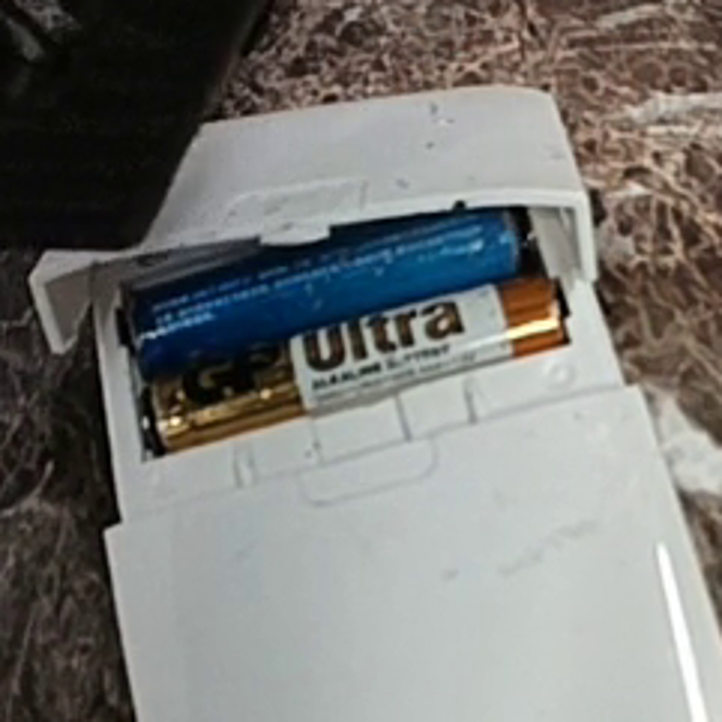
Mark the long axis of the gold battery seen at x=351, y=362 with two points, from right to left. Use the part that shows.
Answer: x=561, y=304 and x=143, y=427
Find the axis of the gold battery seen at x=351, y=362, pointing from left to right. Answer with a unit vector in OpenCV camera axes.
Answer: (0.96, -0.28, -0.06)
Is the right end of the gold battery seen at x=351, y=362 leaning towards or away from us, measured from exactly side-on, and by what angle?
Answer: Towards by 4°.
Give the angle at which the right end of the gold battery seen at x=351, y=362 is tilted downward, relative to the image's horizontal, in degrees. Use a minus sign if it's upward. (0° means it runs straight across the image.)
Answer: -16
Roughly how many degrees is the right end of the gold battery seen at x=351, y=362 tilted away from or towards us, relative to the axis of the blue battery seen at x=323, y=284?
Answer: Away by 3°.
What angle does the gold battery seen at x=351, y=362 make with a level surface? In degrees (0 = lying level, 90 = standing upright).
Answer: 0°.
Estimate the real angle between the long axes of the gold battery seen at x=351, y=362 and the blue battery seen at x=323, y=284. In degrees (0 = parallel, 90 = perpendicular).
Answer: 4°.
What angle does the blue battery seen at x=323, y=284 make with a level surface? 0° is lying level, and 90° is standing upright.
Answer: 2°.
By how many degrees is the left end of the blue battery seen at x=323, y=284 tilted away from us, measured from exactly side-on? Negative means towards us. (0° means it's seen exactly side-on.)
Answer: 8
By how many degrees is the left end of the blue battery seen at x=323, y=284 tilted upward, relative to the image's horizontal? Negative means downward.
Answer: -15
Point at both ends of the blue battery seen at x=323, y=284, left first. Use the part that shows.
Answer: x=128, y=339 and x=520, y=235
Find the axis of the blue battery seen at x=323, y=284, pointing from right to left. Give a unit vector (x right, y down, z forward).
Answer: (-0.96, 0.24, 0.11)
